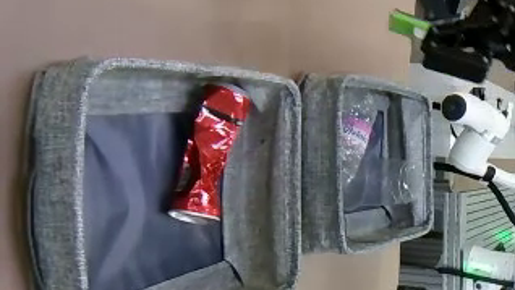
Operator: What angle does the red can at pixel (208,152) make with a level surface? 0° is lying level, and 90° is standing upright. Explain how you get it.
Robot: Ends: lower (187,221); upper (233,85)
Axis, upper to lower (right, down, forward): x=-0.30, y=0.93, z=-0.23
Up: x=0.79, y=0.00, z=-0.61
Result: 5°
